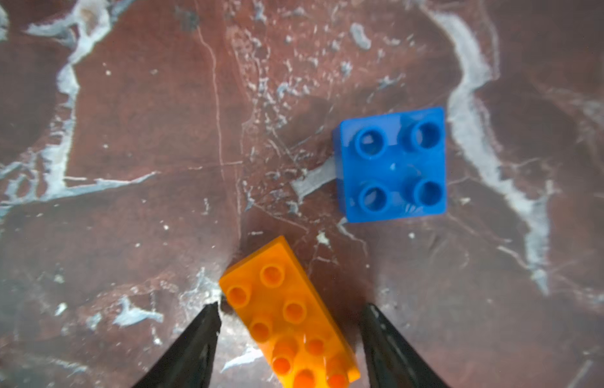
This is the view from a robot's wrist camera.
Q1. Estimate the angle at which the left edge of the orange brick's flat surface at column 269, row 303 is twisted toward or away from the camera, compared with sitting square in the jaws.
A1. Away by 2 degrees.

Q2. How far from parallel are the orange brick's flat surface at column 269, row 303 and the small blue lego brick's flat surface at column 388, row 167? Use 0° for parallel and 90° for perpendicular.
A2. 3 degrees.

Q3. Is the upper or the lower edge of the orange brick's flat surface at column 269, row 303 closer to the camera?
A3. Upper.

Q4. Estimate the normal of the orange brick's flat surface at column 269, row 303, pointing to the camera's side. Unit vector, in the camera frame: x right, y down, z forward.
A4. x=0.02, y=0.08, z=-1.00

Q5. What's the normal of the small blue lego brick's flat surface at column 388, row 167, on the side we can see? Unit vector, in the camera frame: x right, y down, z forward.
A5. x=0.02, y=0.14, z=-0.99

